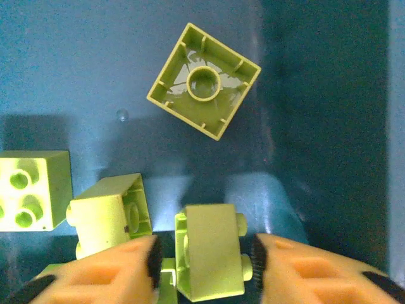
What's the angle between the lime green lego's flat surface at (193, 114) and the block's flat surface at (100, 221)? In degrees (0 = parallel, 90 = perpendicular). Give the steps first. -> Normal (right, down, forward): (0.02, 0.14, -0.99)
Other normal: (0.07, 0.12, -0.99)
Result: 3 degrees
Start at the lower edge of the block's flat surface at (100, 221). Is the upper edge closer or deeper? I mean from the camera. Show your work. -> Normal (right, down, forward): (0.07, 0.12, -0.99)
Result: Closer
